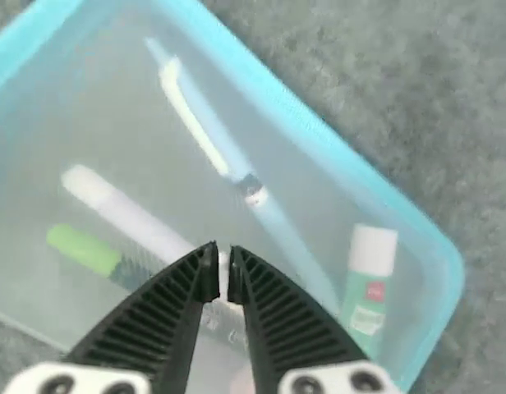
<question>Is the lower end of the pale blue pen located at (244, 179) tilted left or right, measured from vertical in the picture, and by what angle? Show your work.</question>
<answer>Ends: lower (339, 312); upper (144, 39)
Result: 36 degrees right</answer>
